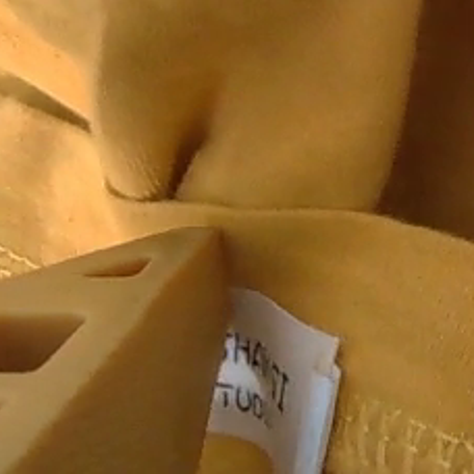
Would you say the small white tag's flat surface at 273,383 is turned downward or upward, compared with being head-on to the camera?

down

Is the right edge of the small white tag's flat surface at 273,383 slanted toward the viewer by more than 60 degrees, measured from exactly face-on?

no

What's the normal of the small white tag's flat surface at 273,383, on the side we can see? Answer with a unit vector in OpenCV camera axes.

[-0.75, 0.21, -0.62]

